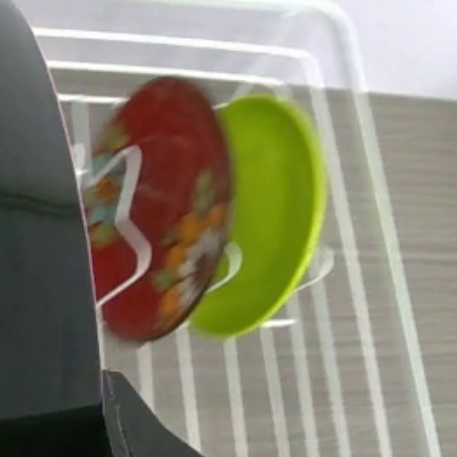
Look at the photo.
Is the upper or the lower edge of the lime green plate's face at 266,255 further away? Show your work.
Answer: Normal (right, down, forward): [-0.70, -0.27, -0.66]
Result: upper
